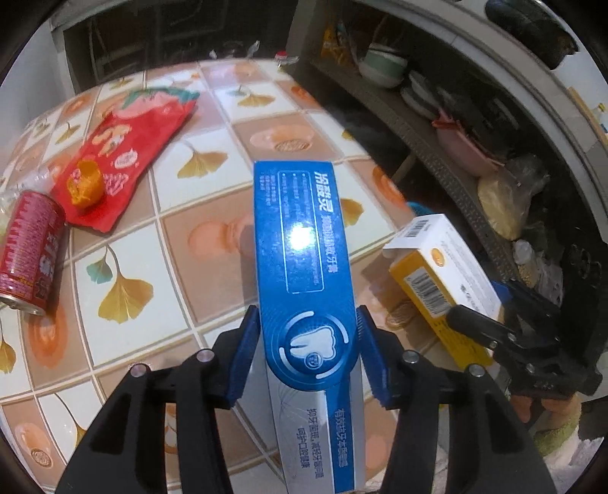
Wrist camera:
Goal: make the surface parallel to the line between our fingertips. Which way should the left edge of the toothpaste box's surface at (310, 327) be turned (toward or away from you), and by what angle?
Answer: turn it 8 degrees away from me
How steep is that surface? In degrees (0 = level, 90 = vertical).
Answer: 10 degrees
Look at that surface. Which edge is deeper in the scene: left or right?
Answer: the right edge
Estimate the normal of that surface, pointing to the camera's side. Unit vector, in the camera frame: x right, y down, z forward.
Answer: [0.15, -0.30, -0.94]
